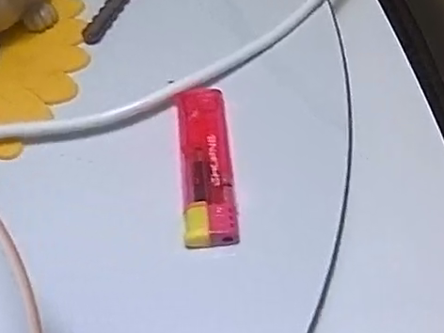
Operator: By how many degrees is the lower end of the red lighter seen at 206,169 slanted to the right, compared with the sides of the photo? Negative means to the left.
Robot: 4
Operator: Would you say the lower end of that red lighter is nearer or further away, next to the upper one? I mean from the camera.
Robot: nearer
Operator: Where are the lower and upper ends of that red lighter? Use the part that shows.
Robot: 211,248 and 200,90
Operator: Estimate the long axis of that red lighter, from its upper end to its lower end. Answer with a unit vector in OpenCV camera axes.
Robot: [0.07, 0.81, -0.59]
